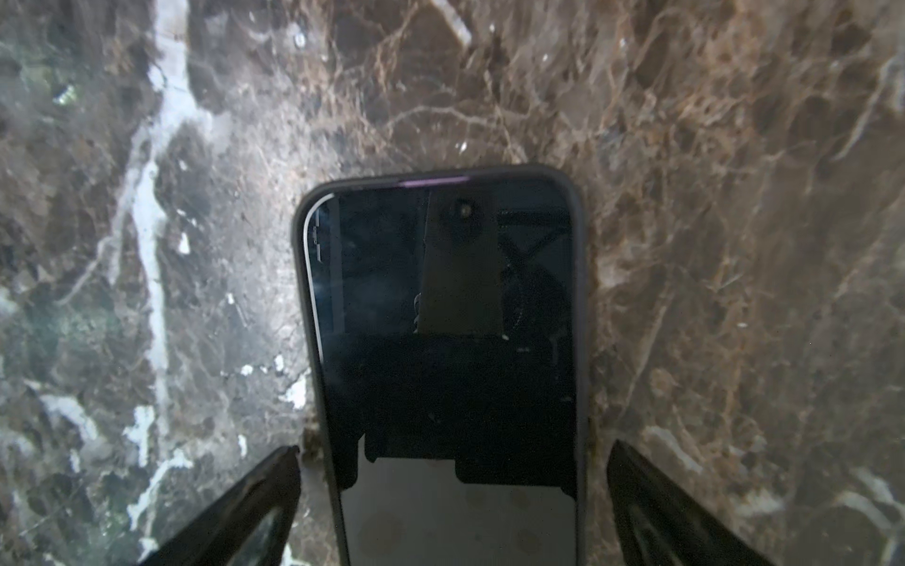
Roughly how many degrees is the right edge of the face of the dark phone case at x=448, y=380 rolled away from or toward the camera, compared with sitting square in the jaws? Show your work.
Normal (right, down, forward): x=-0.01, y=0.21, z=-0.98
Line between the fingertips: x=1.00, y=0.00, z=0.01
Result: 1 deg toward
